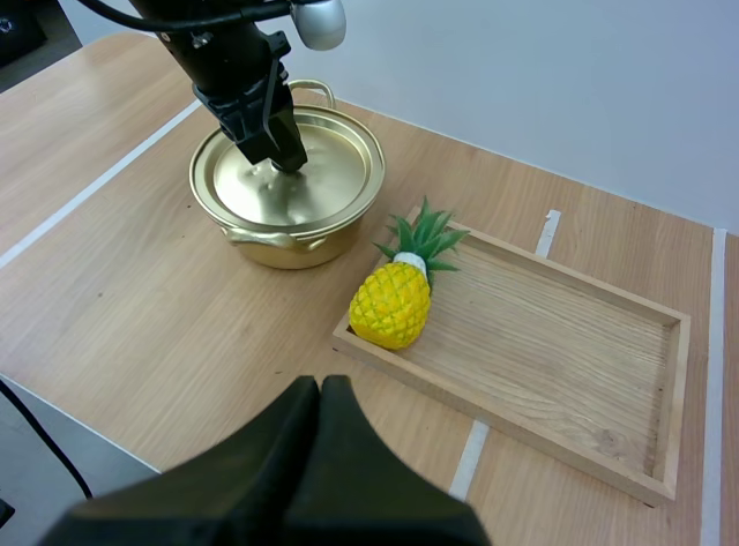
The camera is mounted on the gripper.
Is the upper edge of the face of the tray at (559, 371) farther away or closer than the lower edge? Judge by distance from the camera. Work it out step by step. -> Normal (right, down, forward): x=0.03, y=-0.57, z=-0.82
Result: farther away
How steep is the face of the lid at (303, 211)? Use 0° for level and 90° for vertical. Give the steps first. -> Normal (right, down, forward): x=0.01, y=-0.57, z=-0.82
Up: x=0.03, y=-0.58, z=-0.82
Result: 2 degrees
